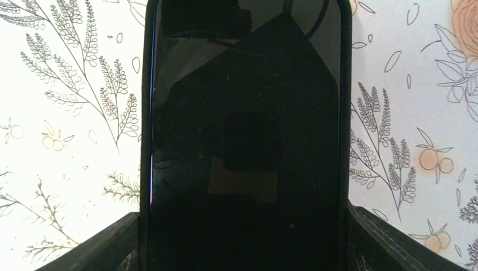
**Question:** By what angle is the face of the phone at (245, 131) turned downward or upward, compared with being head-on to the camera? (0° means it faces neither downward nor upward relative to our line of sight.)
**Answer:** upward by 1°

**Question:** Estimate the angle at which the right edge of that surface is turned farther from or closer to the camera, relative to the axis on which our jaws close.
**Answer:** farther from the camera by 3°

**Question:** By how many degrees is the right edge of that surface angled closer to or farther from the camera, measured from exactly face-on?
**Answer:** farther from the camera by 2°

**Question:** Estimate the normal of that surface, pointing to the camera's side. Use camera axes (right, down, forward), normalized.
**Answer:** [0.00, -0.01, -1.00]

